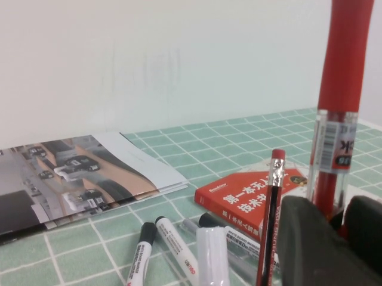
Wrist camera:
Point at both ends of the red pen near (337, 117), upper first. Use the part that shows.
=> (353, 0) and (322, 225)
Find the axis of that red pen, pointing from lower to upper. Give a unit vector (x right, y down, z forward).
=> x=0.06, y=-0.98, z=-0.17
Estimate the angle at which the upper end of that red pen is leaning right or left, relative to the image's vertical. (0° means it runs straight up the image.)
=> 8° right
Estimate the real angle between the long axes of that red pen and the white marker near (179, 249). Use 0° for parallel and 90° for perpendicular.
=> 79°
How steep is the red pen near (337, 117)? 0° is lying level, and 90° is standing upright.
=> 77°
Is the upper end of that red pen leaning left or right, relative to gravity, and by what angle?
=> 6° left
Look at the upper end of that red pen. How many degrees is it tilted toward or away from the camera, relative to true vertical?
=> 12° away
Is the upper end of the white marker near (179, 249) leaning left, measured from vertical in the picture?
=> Yep
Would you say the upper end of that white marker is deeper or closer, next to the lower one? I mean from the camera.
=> Deeper
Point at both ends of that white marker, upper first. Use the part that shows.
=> (158, 217) and (200, 283)
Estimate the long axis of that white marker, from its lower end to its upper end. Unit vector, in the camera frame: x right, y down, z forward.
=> x=-0.42, y=-0.37, z=0.83
